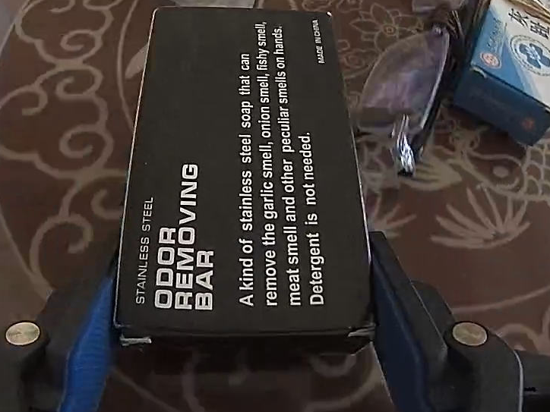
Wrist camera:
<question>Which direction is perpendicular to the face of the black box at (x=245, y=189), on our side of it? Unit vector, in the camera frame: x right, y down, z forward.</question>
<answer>[0.12, -0.45, -0.89]</answer>
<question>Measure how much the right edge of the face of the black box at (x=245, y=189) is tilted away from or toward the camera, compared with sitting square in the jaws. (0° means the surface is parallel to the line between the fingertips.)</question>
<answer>2° away from the camera</answer>
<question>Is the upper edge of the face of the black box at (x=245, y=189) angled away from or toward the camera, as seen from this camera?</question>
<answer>Away from the camera</answer>
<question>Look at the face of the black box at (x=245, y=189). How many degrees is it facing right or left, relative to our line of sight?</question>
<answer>4° right</answer>
